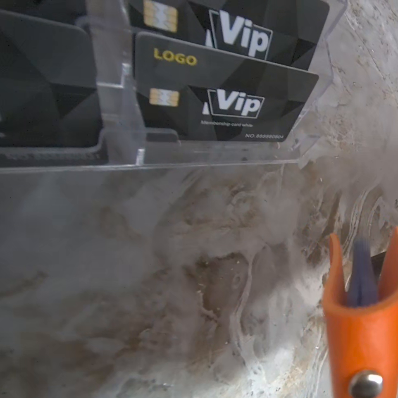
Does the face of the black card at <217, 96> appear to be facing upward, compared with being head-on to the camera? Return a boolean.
false
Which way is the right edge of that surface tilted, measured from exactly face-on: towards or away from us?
away
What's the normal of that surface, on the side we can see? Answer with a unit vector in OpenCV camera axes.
[0.30, 0.82, -0.48]
